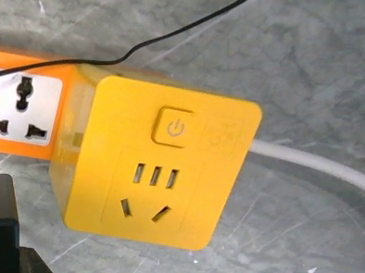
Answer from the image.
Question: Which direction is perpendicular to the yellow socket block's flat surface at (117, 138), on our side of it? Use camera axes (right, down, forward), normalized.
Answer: [0.37, 0.26, -0.89]

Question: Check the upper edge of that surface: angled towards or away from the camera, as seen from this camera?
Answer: Towards.

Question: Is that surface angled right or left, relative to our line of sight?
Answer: Right.

